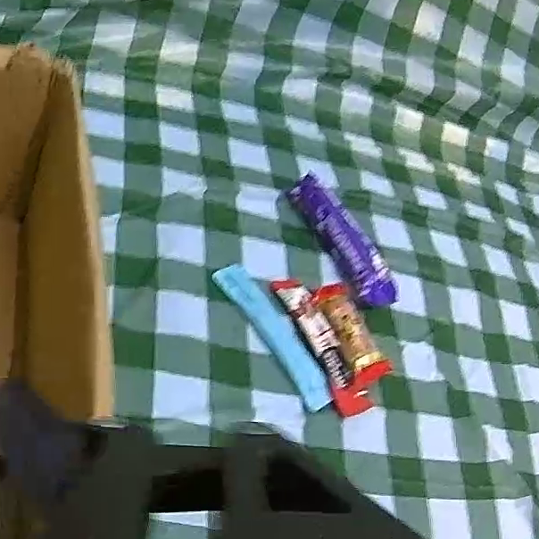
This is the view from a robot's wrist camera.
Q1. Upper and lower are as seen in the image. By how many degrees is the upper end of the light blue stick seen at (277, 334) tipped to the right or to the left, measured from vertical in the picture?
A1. 35 degrees left.

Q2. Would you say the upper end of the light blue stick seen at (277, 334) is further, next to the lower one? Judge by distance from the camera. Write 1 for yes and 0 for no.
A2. 1

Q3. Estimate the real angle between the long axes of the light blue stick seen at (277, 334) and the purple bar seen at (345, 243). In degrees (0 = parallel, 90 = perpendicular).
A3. 7 degrees.

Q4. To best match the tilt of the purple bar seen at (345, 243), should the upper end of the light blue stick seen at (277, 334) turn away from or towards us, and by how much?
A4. Turn it 3 degrees away from us.

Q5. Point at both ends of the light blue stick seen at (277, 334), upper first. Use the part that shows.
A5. (224, 263) and (326, 407)

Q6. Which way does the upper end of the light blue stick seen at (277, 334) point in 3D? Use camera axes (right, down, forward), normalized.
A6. x=-0.60, y=-0.70, z=0.40

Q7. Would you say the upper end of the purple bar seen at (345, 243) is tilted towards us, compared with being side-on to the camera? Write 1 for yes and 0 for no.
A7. 0

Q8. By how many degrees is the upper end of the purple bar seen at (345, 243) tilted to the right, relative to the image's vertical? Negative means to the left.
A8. -35

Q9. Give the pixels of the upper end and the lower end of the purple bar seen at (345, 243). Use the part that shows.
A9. (298, 180) and (388, 308)

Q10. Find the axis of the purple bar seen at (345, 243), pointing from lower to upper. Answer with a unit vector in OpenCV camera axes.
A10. x=-0.50, y=-0.74, z=0.46

